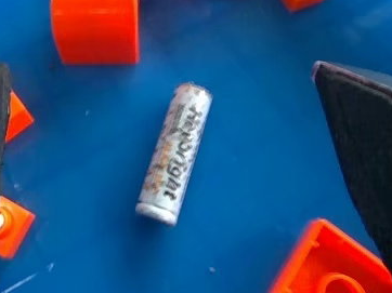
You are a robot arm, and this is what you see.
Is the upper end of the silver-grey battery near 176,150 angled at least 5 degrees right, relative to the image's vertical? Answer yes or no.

Yes

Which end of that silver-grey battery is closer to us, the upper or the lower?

Lower

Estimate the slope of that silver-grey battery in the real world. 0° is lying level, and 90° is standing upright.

3 degrees

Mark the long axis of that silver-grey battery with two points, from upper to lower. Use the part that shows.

196,85 and 154,219

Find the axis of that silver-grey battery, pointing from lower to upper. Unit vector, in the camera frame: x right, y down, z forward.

x=0.30, y=-0.93, z=0.22

